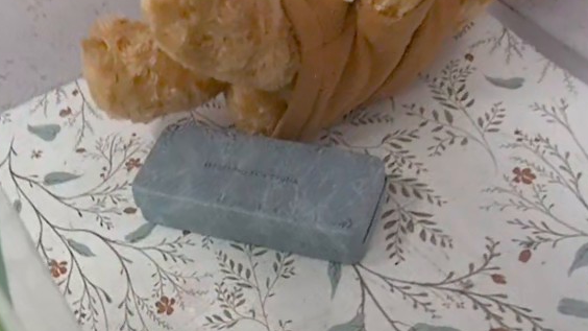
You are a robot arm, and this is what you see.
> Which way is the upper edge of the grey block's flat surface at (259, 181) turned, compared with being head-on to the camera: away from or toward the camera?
Away
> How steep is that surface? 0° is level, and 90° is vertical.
2 degrees
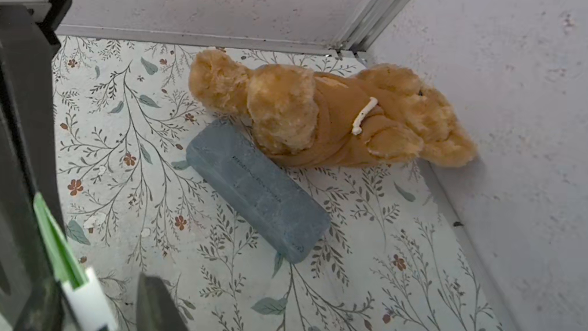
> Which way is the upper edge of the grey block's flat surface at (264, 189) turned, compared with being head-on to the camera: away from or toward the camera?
Away
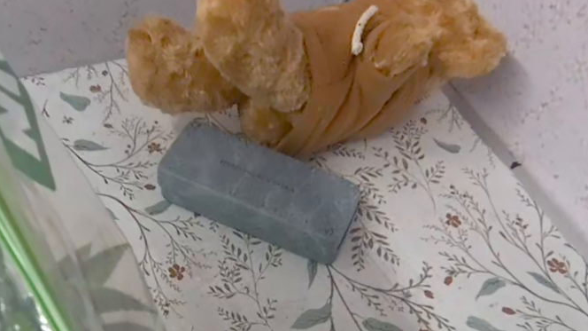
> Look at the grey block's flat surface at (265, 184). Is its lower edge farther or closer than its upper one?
Closer
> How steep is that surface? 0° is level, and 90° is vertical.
3 degrees
